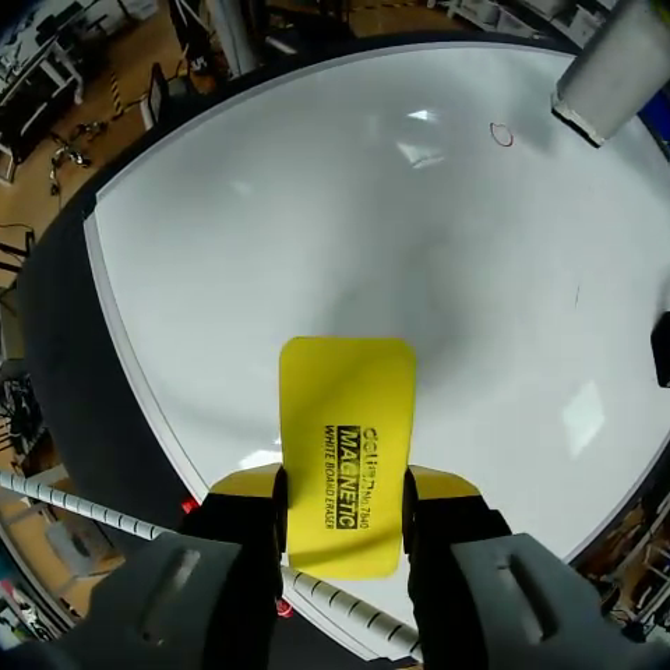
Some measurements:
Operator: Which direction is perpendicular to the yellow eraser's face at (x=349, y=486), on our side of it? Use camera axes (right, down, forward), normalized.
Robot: [-0.03, -0.05, -1.00]
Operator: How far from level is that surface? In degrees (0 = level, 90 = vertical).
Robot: 1 deg
